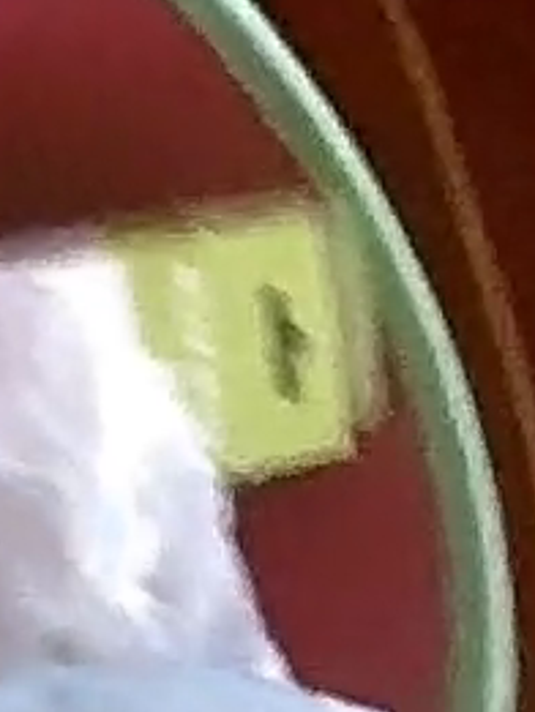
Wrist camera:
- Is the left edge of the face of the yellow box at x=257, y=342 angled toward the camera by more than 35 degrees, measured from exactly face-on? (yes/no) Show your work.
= Normal (right, down, forward): x=0.33, y=0.11, z=-0.94
Result: No
